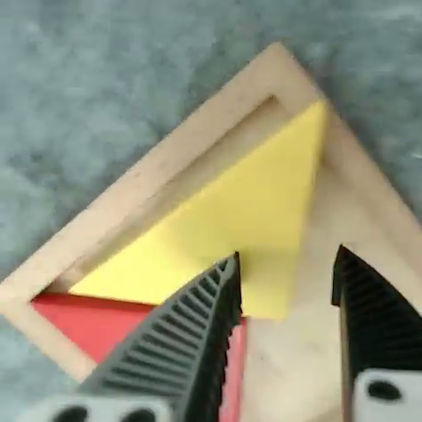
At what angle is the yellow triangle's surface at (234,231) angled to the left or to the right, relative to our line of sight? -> 8° to the left.
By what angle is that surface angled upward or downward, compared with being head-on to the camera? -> 24° downward.
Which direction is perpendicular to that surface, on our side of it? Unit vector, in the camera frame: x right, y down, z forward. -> (-0.18, 0.36, -0.92)
